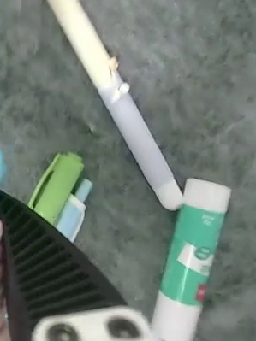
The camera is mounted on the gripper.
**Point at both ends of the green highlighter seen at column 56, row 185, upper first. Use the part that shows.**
column 73, row 153 and column 39, row 217

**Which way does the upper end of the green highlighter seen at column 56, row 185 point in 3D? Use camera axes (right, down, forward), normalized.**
(0.46, -0.89, 0.05)

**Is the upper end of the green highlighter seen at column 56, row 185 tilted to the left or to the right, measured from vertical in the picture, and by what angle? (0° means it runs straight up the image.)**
right by 28°

